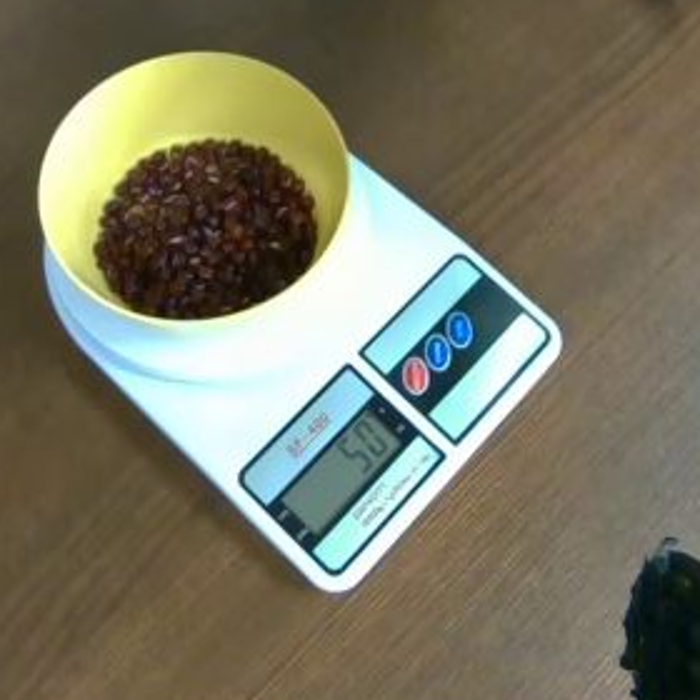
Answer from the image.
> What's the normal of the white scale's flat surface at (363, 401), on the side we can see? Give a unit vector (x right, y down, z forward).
(0.15, -0.28, -0.95)
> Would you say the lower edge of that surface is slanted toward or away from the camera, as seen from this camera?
Toward.
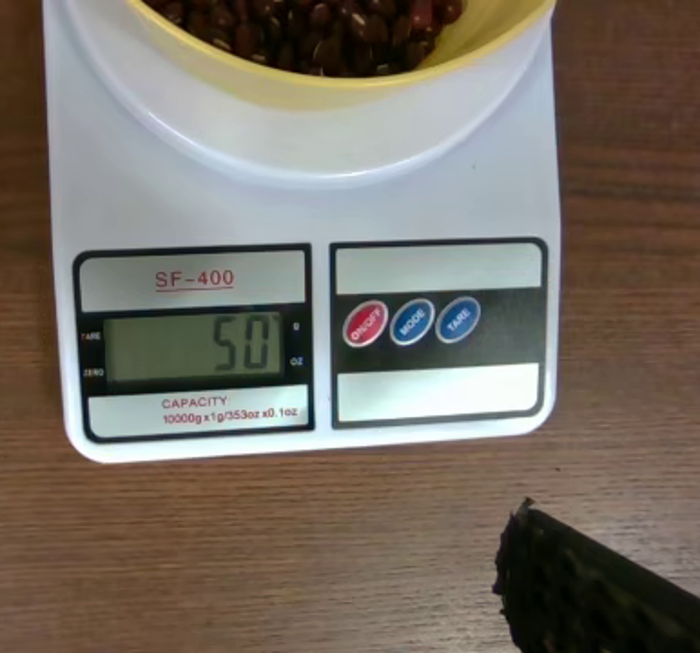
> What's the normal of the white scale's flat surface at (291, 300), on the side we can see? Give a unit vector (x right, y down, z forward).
(0.28, 0.09, -0.96)
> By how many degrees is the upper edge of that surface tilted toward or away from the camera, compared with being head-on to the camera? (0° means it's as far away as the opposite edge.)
Toward by 3 deg.
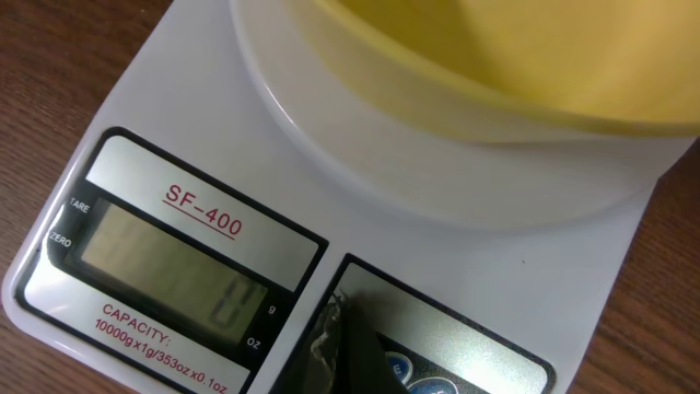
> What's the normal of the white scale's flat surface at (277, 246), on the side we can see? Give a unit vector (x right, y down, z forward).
(0.03, -0.02, -1.00)
